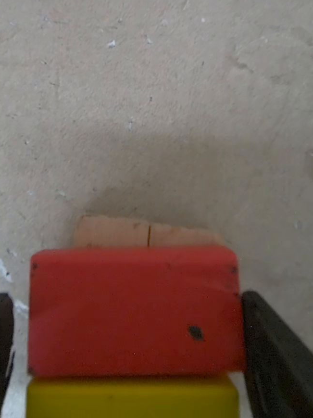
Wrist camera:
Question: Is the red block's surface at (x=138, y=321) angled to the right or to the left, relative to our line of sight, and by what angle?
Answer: 1 degree right

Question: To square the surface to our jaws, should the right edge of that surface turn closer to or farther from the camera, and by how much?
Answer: turn it 2 degrees farther from the camera

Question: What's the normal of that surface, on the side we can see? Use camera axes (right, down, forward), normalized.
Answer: (0.07, 0.00, -1.00)

